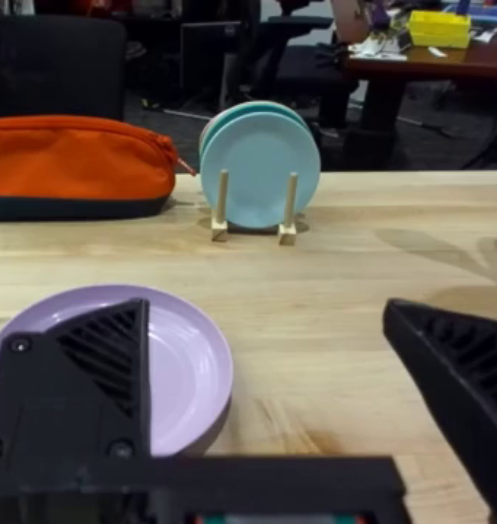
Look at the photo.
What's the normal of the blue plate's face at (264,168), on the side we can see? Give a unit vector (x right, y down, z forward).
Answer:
(0.08, 0.43, -0.90)
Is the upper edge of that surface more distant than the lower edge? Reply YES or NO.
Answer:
NO
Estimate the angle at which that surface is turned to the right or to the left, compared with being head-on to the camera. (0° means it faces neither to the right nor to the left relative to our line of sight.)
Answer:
To the right by 6°.
